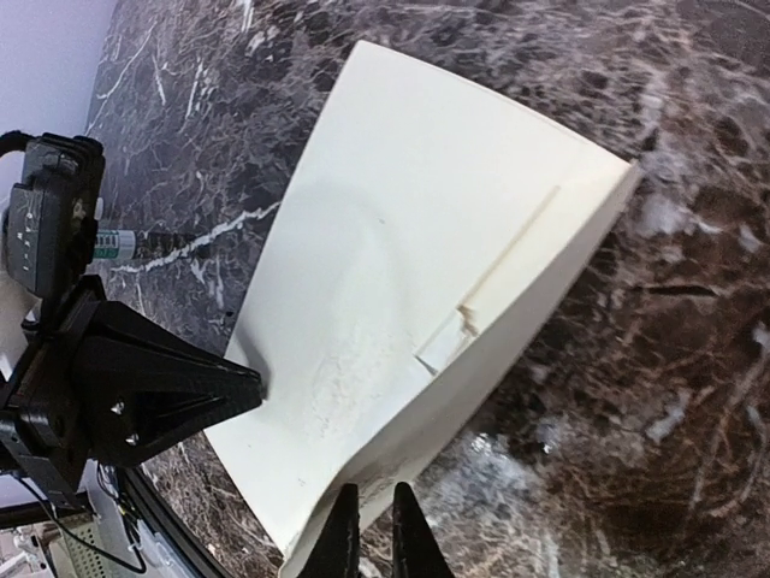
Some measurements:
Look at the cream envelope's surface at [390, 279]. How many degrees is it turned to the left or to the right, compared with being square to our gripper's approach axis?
left by 42 degrees
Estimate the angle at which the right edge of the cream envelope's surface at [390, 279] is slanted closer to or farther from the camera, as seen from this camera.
closer by 37 degrees
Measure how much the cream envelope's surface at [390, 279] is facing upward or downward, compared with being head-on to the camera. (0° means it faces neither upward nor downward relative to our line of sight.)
up by 1 degree
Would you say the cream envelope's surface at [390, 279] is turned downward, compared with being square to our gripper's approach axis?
nope
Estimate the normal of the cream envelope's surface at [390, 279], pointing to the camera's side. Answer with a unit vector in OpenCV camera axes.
x=-0.61, y=0.01, z=-0.79
